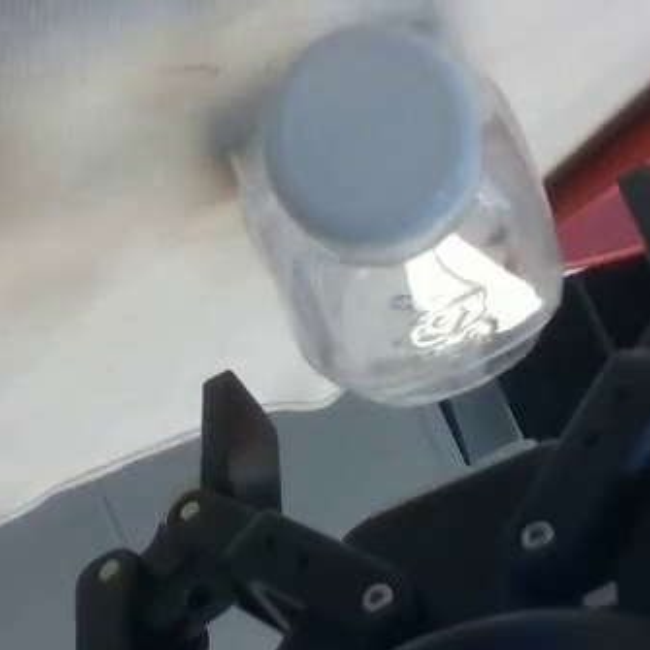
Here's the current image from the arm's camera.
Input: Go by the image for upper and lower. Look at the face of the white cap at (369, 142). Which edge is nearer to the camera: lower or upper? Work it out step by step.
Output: Normal (right, down, forward): (-0.02, -0.07, -1.00)
Result: lower
